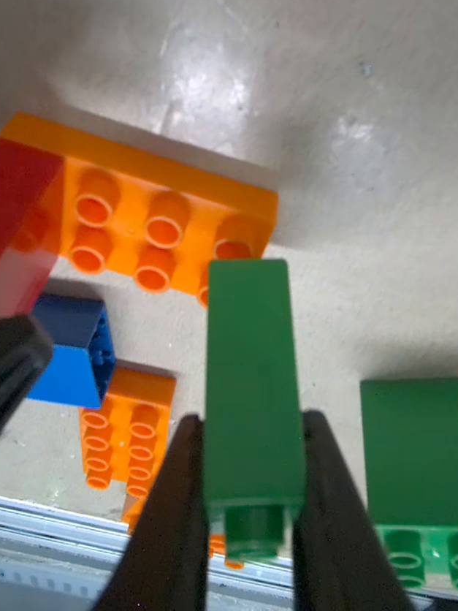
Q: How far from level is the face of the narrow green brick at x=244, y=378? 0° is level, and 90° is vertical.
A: 76 degrees
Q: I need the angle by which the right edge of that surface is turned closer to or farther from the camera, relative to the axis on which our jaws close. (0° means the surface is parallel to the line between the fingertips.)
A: 3 degrees farther
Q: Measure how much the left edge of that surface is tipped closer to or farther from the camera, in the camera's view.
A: 2 degrees closer
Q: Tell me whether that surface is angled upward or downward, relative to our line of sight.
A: Up
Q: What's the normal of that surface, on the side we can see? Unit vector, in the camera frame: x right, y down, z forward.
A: x=0.01, y=-0.41, z=-0.91
